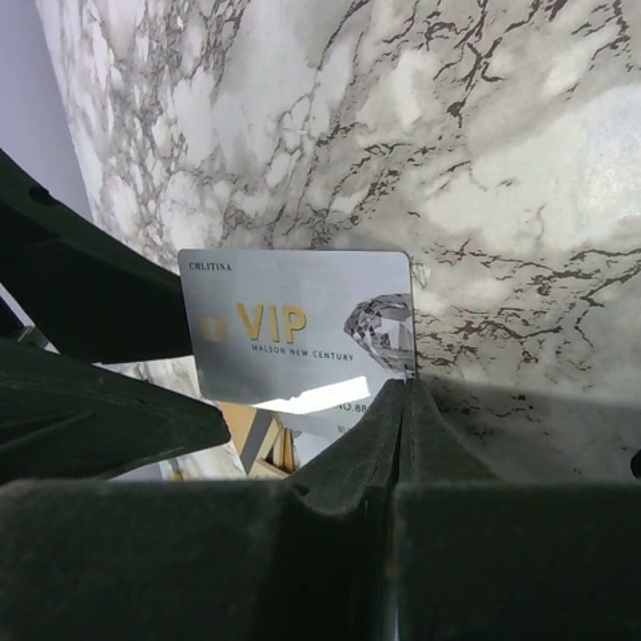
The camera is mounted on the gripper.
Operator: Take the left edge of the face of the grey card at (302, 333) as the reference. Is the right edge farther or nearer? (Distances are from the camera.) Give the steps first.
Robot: Normal (right, down, forward): (-0.55, 0.28, -0.79)
Result: Nearer.
